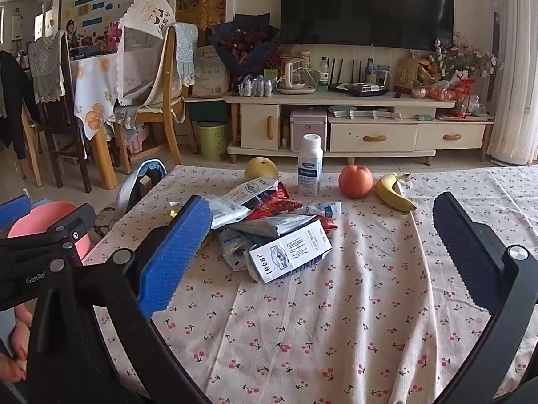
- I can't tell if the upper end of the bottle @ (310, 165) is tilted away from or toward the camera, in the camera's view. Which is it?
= Toward the camera
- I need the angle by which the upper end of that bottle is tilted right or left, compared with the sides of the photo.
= Right by 3°
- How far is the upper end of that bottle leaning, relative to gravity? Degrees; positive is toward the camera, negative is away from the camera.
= -6
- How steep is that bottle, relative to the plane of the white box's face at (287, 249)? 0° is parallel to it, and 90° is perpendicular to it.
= 36°
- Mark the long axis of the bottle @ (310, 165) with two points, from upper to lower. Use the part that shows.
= (311, 134) and (308, 196)
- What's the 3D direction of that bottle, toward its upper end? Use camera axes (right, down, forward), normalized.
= [0.00, -0.87, -0.49]
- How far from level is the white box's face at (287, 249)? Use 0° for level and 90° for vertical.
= 51°
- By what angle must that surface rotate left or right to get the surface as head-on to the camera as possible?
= Turn it left by 25°
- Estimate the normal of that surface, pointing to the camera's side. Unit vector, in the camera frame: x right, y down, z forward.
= [0.36, -0.15, -0.92]
